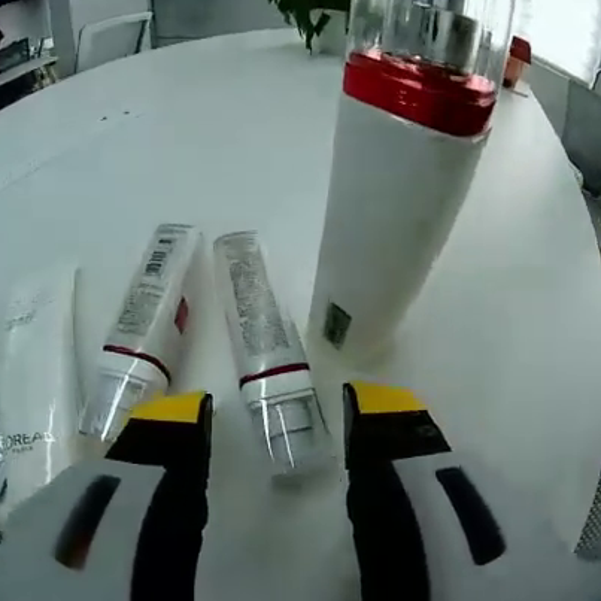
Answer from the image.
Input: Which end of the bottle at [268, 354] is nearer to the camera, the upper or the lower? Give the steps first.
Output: Ends: upper [230, 234]; lower [309, 471]
Axis, lower to upper (right, down, forward): [-0.34, -0.82, 0.47]
Result: the lower end
